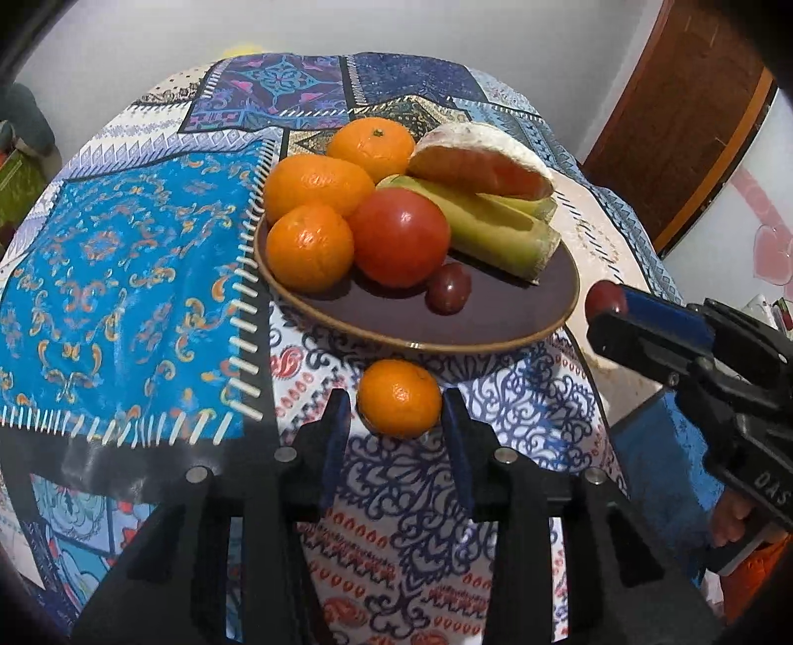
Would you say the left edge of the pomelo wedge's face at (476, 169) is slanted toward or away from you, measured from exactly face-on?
away
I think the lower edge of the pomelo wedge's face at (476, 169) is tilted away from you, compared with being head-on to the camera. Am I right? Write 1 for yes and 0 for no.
1
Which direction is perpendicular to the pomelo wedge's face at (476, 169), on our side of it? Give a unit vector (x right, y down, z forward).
[-0.59, 0.80, -0.09]
